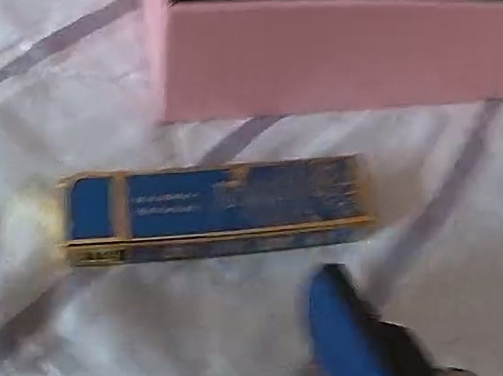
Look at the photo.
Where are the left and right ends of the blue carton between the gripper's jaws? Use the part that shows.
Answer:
58,226 and 371,195
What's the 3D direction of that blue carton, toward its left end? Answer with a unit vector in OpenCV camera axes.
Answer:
(-0.97, 0.09, -0.25)
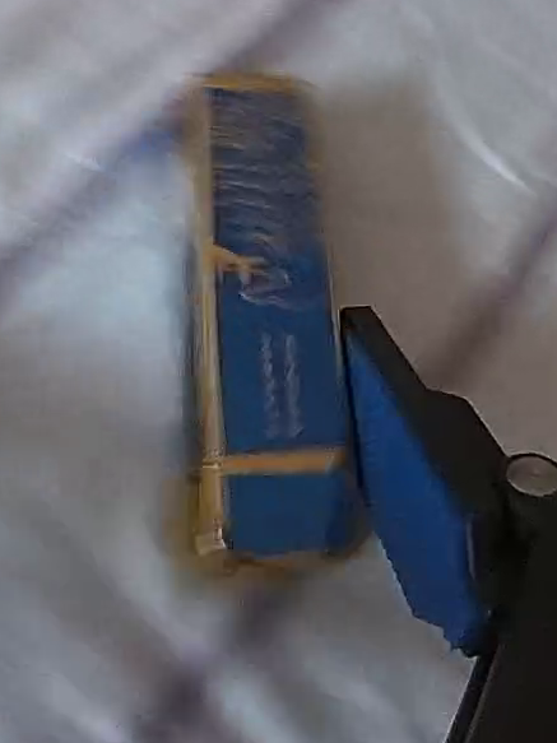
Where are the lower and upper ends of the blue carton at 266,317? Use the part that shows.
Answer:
279,561 and 241,72
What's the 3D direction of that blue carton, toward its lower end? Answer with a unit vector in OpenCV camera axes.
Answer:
(0.08, 0.92, -0.38)
